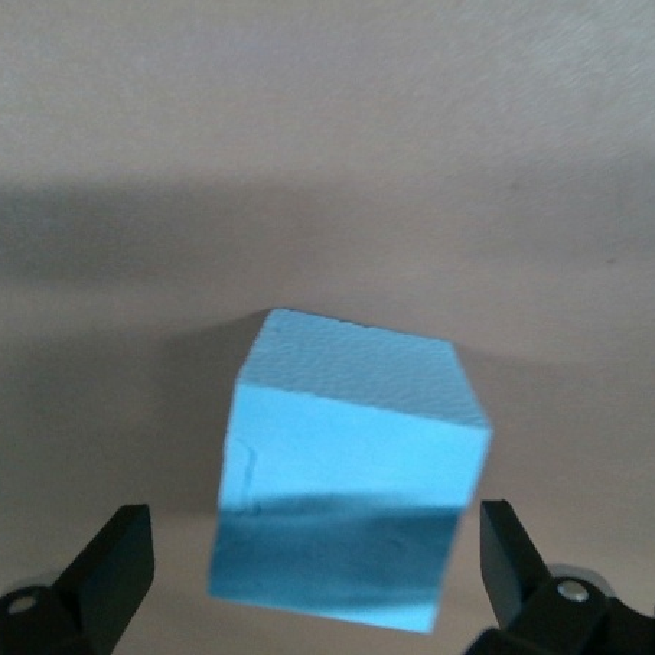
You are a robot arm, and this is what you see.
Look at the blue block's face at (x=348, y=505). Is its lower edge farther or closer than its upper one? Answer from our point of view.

farther

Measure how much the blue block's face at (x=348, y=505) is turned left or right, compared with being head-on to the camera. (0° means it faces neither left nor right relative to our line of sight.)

left by 2°

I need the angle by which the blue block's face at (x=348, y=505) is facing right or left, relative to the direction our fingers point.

left by 1°

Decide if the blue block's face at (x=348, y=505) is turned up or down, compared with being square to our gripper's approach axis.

down

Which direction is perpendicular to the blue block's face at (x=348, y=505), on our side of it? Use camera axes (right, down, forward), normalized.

[-0.06, 0.30, -0.95]

